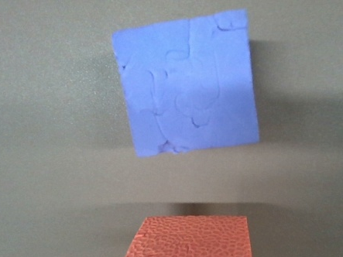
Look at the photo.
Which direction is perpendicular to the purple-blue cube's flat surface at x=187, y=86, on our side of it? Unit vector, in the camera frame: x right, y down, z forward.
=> x=-0.15, y=0.07, z=-0.99
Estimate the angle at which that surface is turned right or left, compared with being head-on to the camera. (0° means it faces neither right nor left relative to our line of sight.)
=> left by 6 degrees
